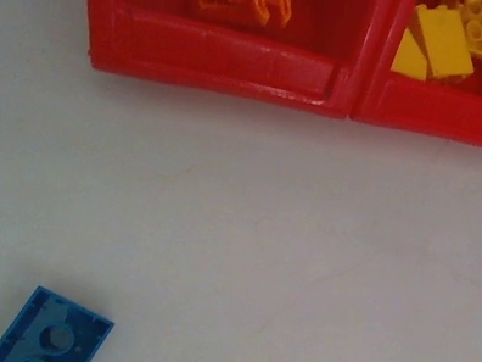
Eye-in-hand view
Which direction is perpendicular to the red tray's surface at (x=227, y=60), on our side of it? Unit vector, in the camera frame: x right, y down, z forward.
x=0.15, y=0.51, z=-0.85

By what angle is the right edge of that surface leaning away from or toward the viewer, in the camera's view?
7° away.

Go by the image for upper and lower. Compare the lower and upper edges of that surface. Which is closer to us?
Upper.

